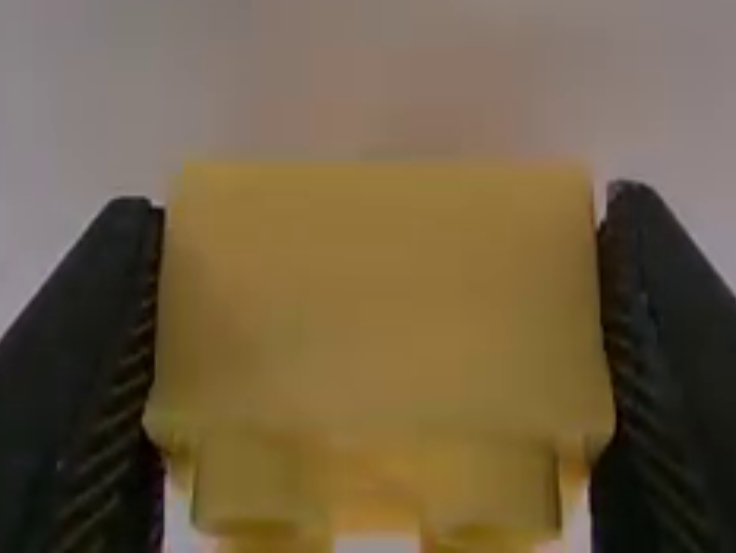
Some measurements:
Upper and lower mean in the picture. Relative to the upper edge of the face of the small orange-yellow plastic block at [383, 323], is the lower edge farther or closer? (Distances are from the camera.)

closer

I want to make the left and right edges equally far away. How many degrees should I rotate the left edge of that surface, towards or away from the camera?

turn it towards the camera by 3 degrees

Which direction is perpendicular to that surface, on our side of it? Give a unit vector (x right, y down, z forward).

x=-0.06, y=-0.26, z=-0.96

